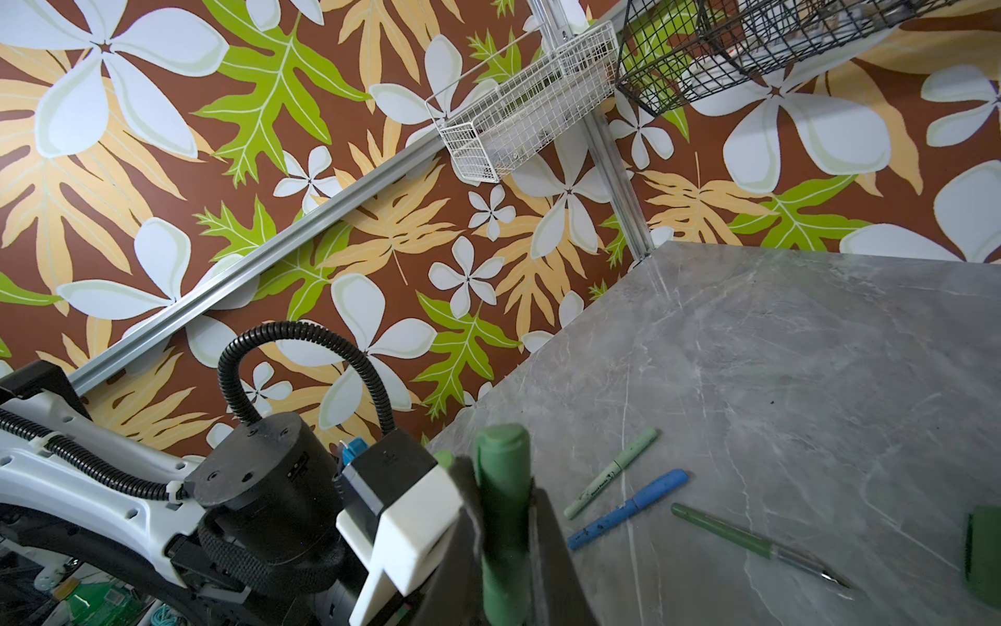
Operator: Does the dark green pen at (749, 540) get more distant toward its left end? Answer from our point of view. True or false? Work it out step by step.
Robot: Ends: left (671, 507); right (851, 583)
Axis, right to left (right, down, forward): [-0.62, 0.01, 0.79]
Result: True.
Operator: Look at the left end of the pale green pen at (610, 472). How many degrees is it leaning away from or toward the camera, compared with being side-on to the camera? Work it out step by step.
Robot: Ends: left (565, 516); right (655, 429)
Axis, right to left (right, down, forward): [-0.78, 0.61, -0.14]
Result: 6 deg toward.
